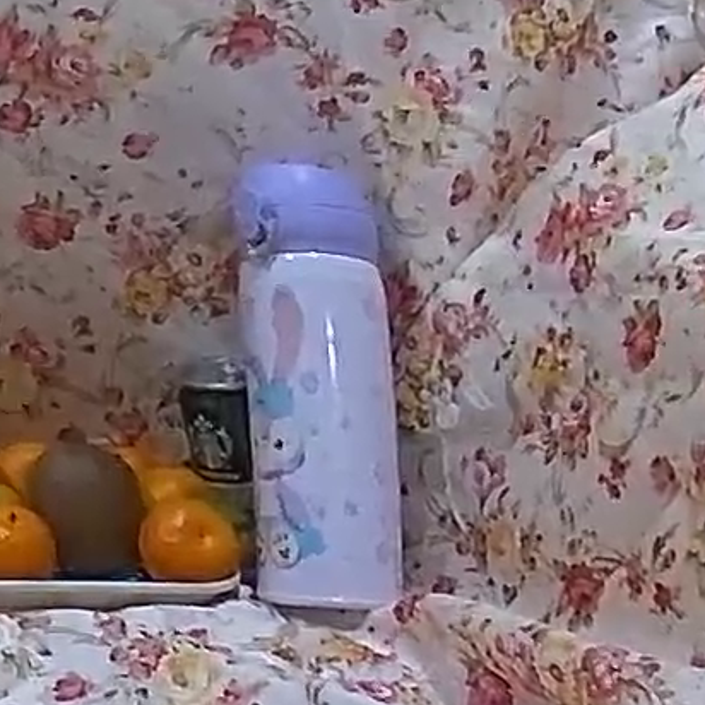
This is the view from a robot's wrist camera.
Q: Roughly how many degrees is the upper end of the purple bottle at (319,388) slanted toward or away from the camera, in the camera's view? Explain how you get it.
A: Ends: upper (291,163); lower (331,616)
Axis, lower to upper (right, down, forward): (-0.03, -0.99, 0.13)
Result: Away by 6°
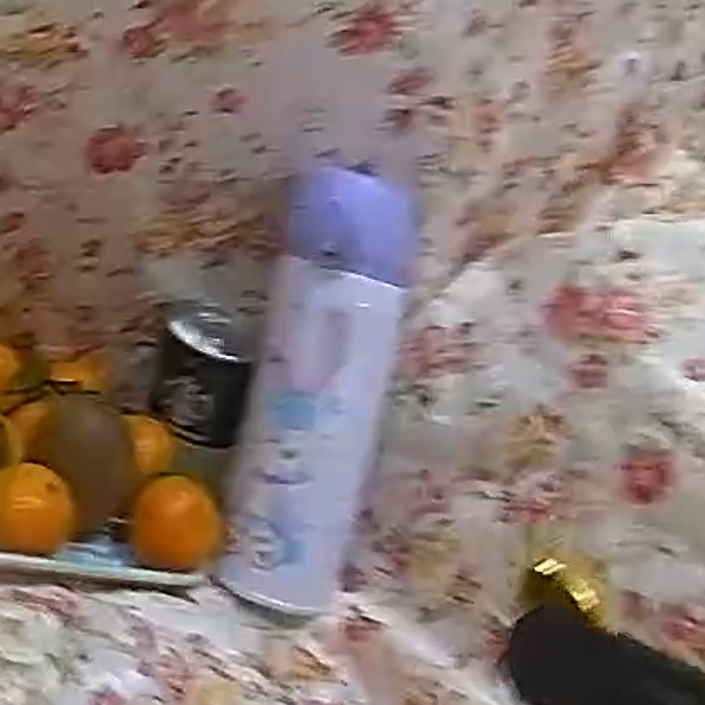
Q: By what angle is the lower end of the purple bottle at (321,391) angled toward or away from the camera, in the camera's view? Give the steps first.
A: Ends: lower (267,611); upper (359,168)
Axis, upper to lower (right, down, forward): (-0.24, 0.97, 0.05)
Result: Away by 5°
